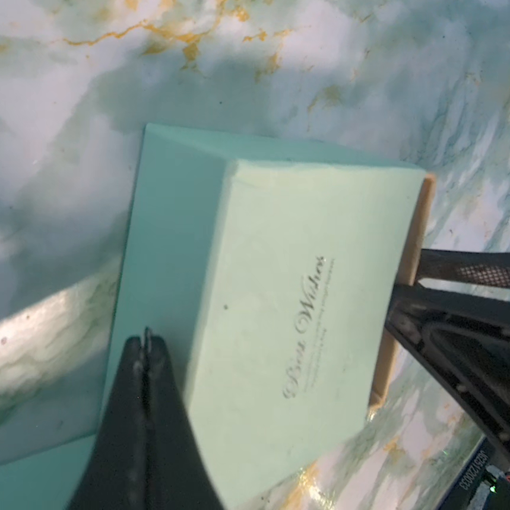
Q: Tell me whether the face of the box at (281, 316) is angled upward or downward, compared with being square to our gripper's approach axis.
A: up
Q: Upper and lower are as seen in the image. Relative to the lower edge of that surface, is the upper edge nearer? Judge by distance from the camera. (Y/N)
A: Y
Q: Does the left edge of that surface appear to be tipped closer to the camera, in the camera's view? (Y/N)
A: Y
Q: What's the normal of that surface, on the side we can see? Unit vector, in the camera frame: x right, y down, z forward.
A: x=0.73, y=0.36, z=-0.59
